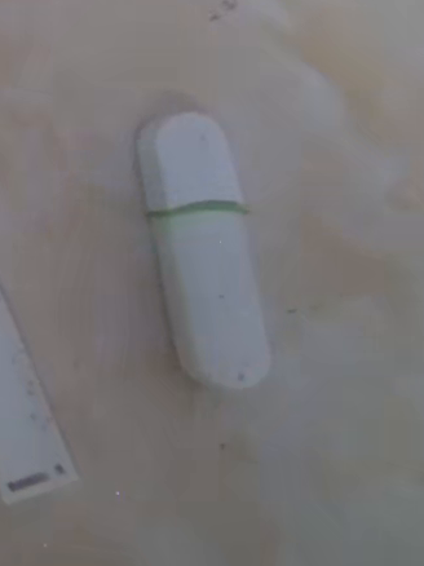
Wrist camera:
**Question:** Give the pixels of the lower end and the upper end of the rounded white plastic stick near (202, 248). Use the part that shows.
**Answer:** (230, 389) and (175, 113)

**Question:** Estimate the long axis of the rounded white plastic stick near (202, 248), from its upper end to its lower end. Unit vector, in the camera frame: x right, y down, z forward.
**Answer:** x=0.10, y=0.99, z=0.04

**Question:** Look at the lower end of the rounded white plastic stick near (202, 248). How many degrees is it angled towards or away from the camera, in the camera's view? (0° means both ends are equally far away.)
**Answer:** Away by 1°.

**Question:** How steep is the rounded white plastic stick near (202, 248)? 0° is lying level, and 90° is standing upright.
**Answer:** 1°.

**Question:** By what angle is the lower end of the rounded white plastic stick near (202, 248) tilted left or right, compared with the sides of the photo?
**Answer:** Right by 11°.

